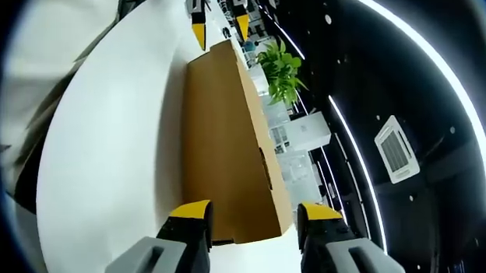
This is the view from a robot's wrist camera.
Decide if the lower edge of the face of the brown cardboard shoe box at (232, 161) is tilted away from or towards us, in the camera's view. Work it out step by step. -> Normal (right, down, forward): x=-0.41, y=-0.39, z=-0.82
Result: towards
